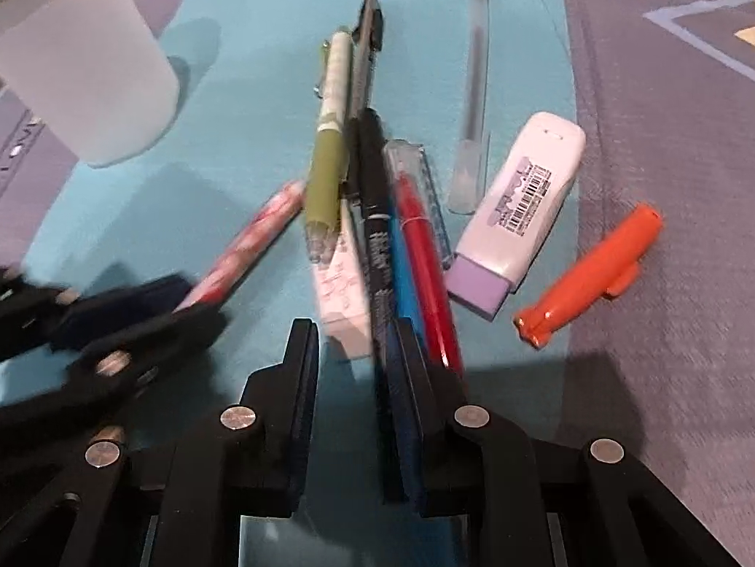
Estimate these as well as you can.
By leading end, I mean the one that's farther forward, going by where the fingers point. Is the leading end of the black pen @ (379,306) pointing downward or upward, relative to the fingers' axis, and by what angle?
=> 57° up
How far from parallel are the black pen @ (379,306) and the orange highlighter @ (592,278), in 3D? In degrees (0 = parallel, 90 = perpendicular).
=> 59°
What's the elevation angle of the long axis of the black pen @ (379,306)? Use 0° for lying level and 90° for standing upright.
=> 12°
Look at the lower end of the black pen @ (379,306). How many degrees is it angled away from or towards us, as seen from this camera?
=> 7° towards
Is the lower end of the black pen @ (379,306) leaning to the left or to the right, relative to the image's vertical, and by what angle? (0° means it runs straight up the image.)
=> 3° right
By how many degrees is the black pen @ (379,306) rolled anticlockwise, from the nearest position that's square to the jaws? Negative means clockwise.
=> 3
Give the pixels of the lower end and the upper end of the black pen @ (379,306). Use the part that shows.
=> (387,502) and (368,108)
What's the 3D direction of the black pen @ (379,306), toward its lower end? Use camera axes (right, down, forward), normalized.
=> [0.05, 0.99, -0.16]
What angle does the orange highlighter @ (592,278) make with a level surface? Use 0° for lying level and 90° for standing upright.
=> 3°
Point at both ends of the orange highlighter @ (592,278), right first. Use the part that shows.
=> (659,213) and (521,337)
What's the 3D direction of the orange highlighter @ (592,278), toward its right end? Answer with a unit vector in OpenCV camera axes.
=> [0.83, -0.56, 0.04]
